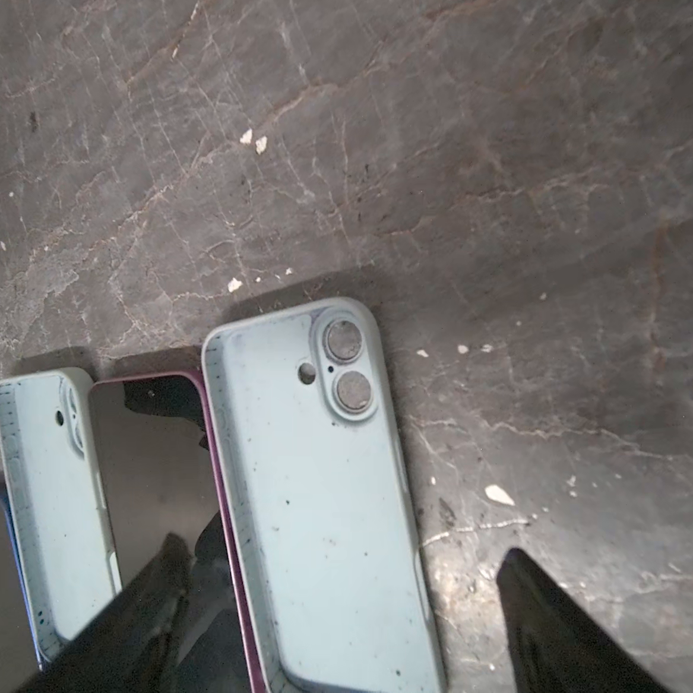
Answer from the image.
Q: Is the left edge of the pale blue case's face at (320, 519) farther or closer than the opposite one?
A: farther
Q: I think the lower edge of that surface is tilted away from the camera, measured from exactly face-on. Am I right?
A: yes
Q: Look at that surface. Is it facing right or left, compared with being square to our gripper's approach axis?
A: left
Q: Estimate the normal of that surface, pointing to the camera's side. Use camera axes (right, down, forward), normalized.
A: [-0.39, 0.13, -0.91]
